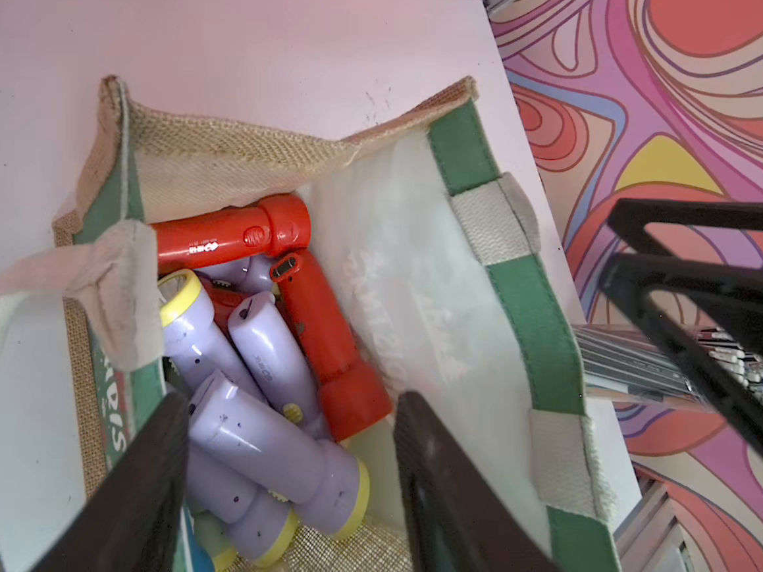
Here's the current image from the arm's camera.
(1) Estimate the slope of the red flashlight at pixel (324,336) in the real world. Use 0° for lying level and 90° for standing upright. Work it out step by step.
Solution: Ends: lower (364,429); upper (288,253)
Axis, upper to lower (right, down, forward): x=0.45, y=0.89, z=0.02
Up: x=0.66, y=-0.09, z=-0.75
Result: 11 degrees
